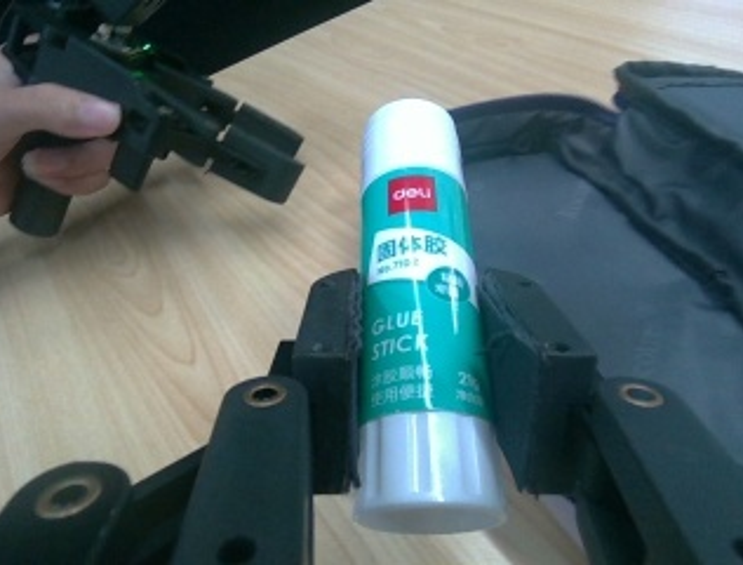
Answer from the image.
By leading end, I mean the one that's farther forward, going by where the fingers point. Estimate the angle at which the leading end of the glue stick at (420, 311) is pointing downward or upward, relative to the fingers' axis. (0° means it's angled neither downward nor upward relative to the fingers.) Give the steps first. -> Ends: upper (410, 99); lower (431, 533)
Axis, lower to upper (right, down, forward): [0.01, -0.83, 0.56]
Fingers: [0.01, -0.31, 0.95]
Result: 38 degrees up
